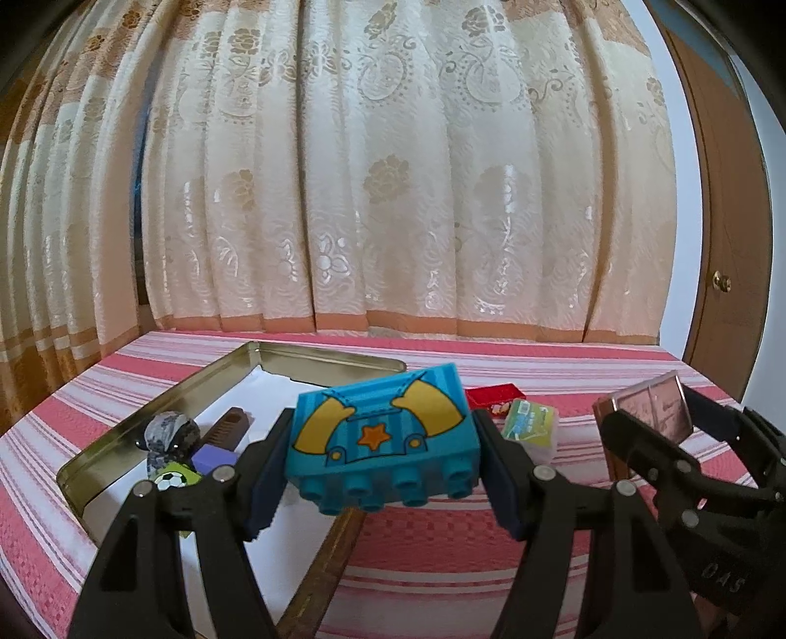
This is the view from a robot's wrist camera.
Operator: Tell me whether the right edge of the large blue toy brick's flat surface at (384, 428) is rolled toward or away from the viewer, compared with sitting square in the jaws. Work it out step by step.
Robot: Normal (right, down, forward): x=-0.21, y=-0.78, z=-0.58
Line between the fingertips: x=1.00, y=0.01, z=0.04
Result: toward
